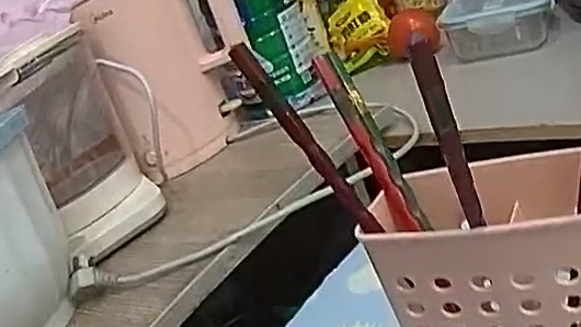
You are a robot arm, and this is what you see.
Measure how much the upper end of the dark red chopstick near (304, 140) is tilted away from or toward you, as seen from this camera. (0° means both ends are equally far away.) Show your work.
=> Ends: upper (233, 45); lower (378, 236)
Axis, lower to upper (right, down, forward): x=-0.62, y=-0.78, z=-0.10
Result: 5 degrees toward
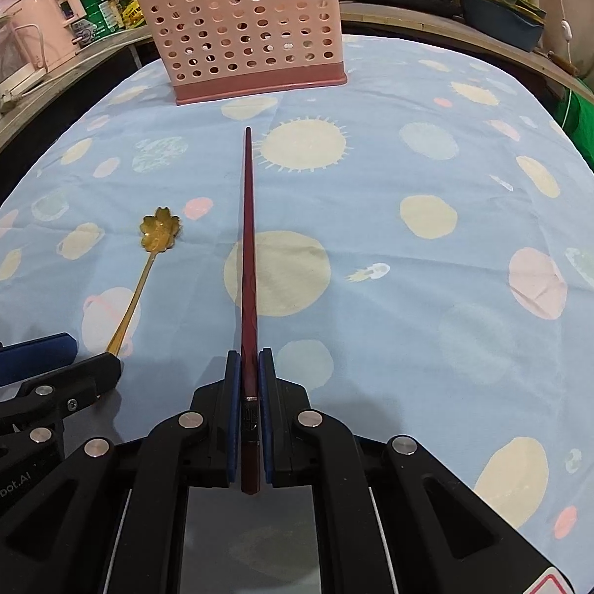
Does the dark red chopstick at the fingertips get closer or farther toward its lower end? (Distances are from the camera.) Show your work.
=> Ends: lower (250, 494); upper (248, 127)
Axis, upper to lower (right, down, forward): x=0.09, y=0.83, z=-0.54
Result: closer
